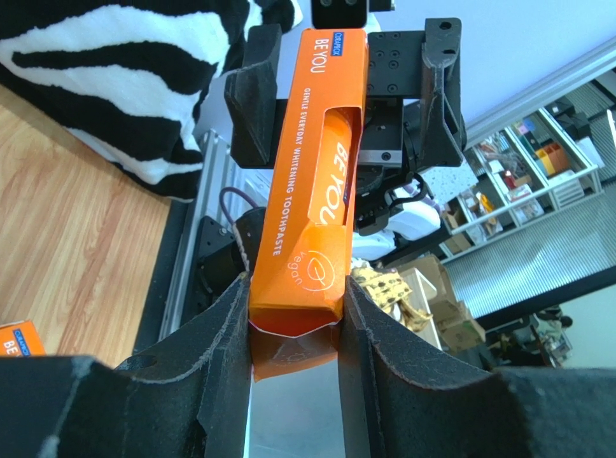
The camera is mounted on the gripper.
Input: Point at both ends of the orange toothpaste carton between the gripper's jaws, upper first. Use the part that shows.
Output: (x=338, y=26) and (x=295, y=339)
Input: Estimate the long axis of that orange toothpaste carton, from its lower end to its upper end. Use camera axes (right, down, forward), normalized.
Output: x=0.12, y=-0.83, z=0.55
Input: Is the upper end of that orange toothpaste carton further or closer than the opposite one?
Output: further
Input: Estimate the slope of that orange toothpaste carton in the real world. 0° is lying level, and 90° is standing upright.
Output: 13°
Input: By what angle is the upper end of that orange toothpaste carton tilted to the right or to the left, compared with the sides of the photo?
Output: to the right by 8°
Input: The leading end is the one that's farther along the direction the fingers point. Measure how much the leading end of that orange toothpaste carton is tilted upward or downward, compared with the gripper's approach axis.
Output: upward by 7°
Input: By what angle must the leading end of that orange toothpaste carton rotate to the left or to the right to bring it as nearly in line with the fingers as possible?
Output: turn it to the left by 7°
